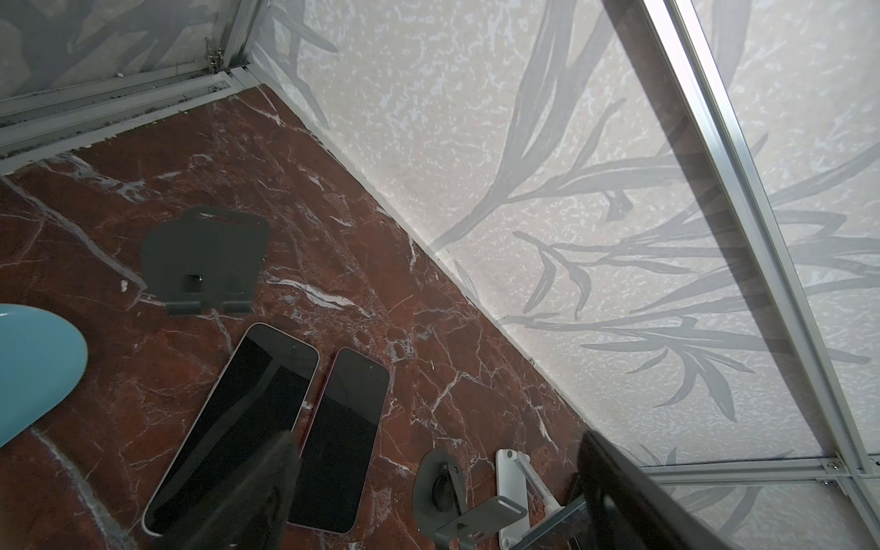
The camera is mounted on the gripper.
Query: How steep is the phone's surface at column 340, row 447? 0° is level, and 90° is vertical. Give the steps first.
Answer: Normal (right, down, forward): [0.68, -0.39, -0.62]
Up: [0.70, -0.40, -0.60]
Result: 1 degree
